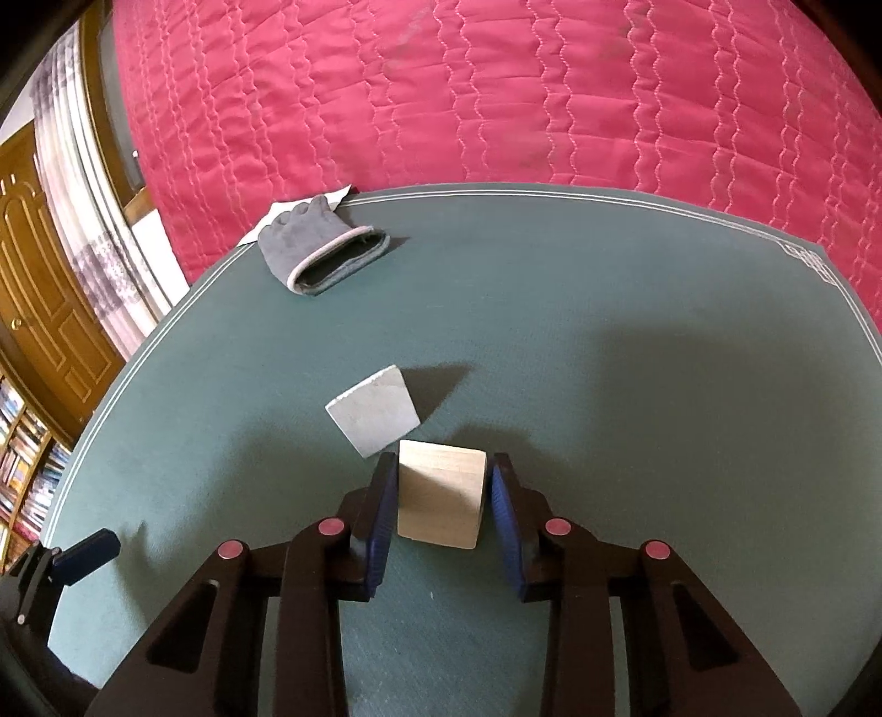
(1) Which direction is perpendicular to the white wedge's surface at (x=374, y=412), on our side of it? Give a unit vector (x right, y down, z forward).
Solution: (0.51, 0.56, -0.66)
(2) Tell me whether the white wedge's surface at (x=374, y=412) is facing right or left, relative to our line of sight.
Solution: right
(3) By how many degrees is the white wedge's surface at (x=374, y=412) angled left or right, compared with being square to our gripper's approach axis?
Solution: 34° right
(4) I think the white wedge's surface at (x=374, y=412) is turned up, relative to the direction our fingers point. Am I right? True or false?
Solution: false
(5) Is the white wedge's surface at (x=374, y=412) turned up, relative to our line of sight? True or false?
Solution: false
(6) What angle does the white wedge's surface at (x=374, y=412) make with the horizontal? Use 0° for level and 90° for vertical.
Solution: 89°
